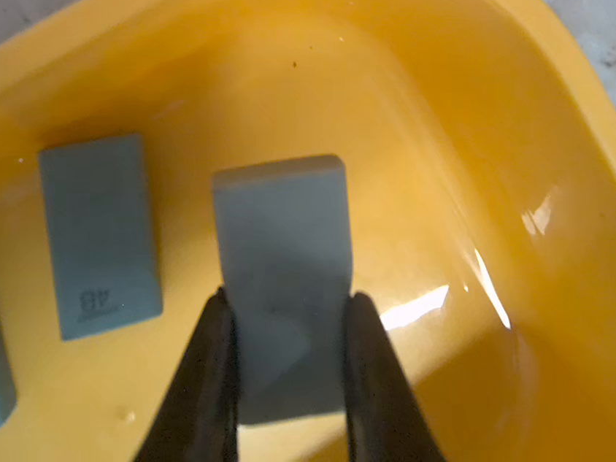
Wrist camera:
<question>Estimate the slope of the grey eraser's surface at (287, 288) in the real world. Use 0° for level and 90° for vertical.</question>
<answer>3°.</answer>
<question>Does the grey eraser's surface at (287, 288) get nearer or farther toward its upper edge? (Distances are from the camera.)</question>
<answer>Nearer.</answer>
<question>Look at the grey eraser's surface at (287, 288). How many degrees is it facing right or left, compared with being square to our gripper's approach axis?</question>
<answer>8° right.</answer>
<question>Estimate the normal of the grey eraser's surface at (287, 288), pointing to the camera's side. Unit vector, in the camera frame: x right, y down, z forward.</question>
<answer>(0.16, 0.36, -0.92)</answer>
